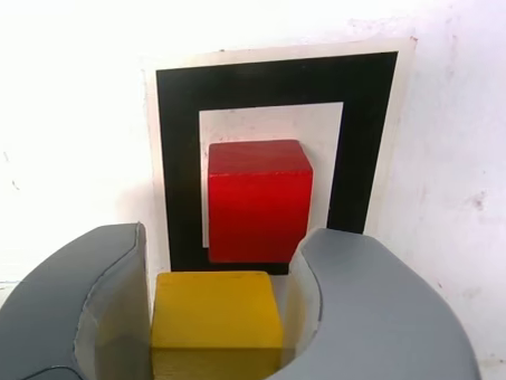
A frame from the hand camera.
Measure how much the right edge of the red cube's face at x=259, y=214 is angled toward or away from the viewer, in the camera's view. 5 deg away
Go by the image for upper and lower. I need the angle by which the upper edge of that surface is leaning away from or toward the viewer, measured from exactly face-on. 25 deg toward
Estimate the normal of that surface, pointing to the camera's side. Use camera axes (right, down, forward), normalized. x=0.08, y=0.37, z=-0.93
